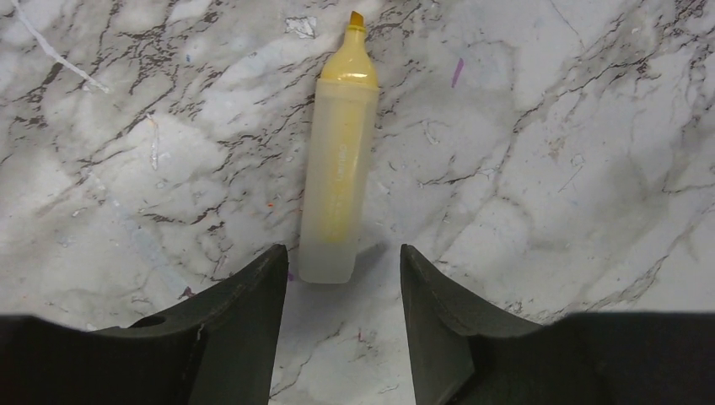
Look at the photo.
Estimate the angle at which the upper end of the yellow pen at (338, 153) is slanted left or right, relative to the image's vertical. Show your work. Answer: Ends: upper (354, 12); lower (325, 283)
Result: 6 degrees right
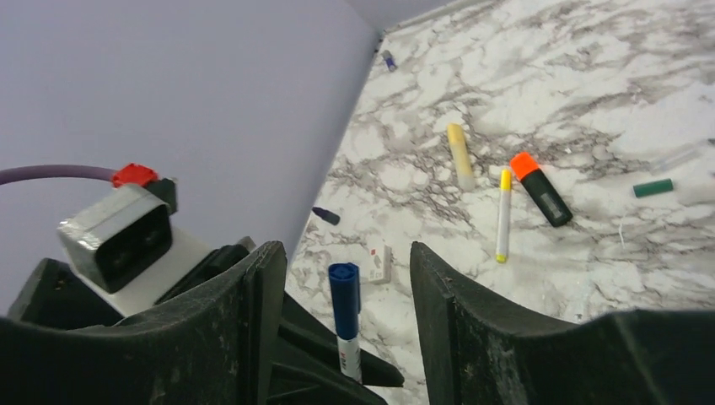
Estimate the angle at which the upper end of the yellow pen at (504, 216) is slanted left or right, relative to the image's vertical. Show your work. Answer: Ends: upper (506, 169); lower (501, 262)
Result: 3 degrees right
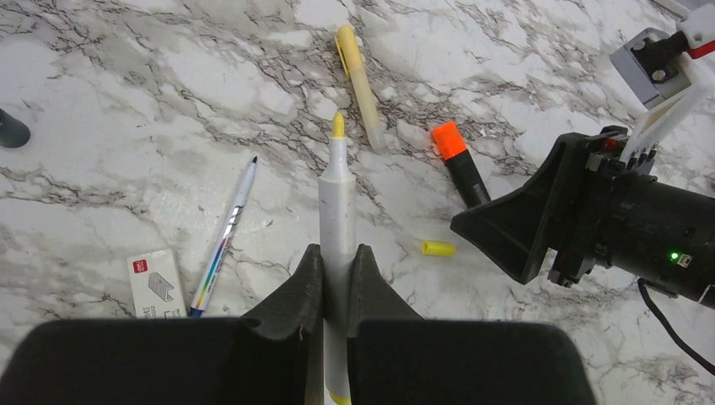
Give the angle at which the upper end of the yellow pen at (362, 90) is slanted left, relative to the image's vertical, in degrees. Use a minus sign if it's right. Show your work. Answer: Ends: upper (341, 26); lower (381, 149)
Result: 18
